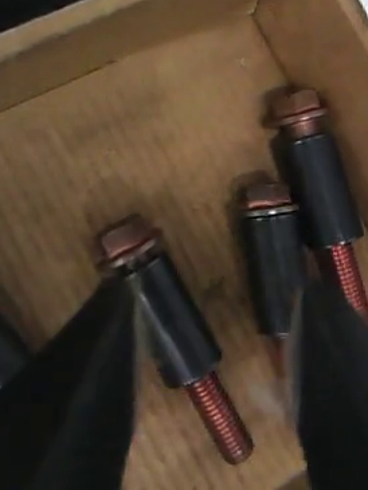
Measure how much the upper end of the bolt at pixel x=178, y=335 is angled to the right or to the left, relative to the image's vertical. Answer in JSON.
{"direction": "left", "degrees": 26}

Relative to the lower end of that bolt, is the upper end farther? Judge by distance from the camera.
No.

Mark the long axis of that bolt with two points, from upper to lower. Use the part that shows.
x=121, y=220 and x=240, y=462

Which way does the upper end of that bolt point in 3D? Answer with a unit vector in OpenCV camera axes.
(-0.44, -0.88, -0.15)

